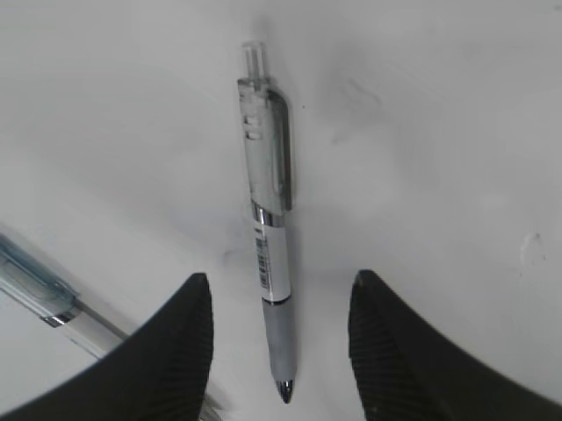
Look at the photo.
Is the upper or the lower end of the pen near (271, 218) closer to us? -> Upper.
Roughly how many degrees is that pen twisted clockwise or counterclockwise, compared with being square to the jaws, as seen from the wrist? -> CCW by 4 degrees.
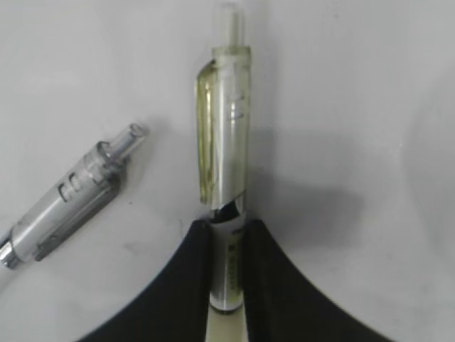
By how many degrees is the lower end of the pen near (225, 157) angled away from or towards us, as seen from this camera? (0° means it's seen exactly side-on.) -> Away by 17 degrees.
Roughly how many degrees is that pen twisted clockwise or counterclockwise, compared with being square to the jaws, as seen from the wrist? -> 0 degrees.
